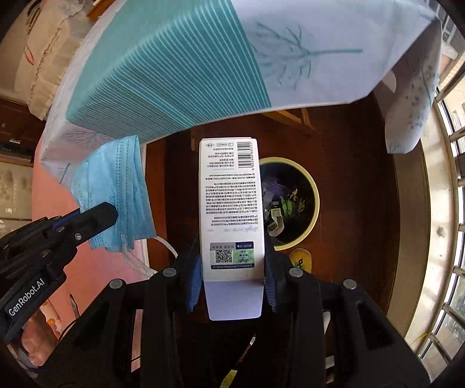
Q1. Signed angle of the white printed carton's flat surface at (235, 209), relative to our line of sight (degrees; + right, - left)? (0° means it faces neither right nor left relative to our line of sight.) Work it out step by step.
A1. Normal (right, down, forward): (0.06, -0.15, -0.99)
Result: 4

